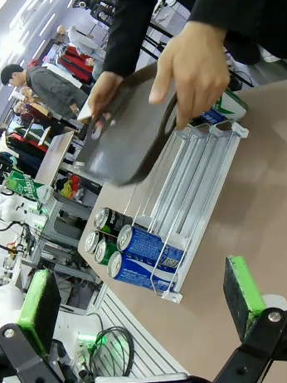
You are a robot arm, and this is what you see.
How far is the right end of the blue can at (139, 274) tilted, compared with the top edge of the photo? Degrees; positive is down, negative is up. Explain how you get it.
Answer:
Ends: right (171, 283); left (107, 264)
Result: 16
